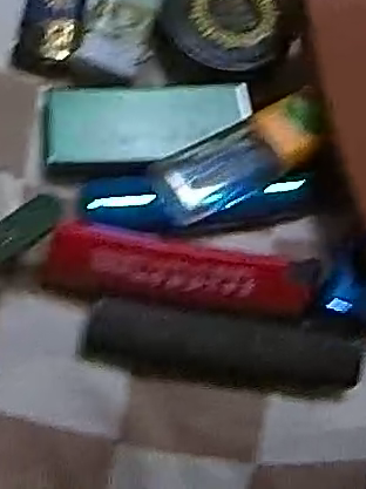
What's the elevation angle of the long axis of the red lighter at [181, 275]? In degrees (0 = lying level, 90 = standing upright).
2 deg
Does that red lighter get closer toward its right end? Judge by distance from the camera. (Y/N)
N
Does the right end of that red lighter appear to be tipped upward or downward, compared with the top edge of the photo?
down
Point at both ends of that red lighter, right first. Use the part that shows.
[315, 293] and [47, 247]
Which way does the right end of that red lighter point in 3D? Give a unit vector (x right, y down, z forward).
[0.97, 0.21, 0.14]
